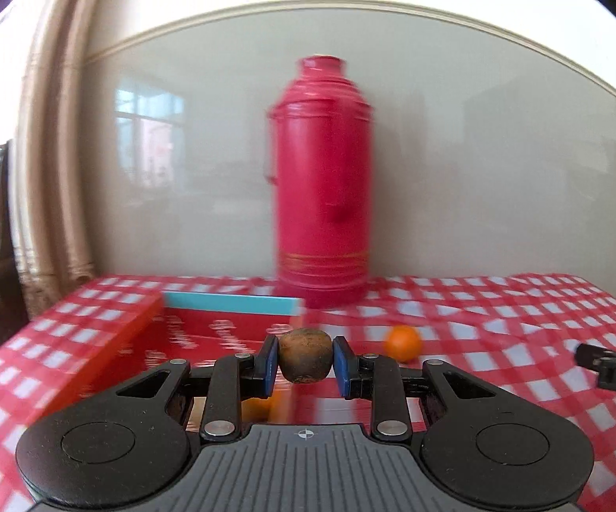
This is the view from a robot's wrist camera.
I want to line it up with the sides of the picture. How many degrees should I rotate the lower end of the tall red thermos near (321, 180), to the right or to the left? Turn it to the right by 1°.
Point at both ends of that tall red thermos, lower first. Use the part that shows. (319, 307) and (322, 54)
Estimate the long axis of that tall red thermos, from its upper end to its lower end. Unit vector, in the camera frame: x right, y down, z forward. [-0.01, 0.95, 0.32]
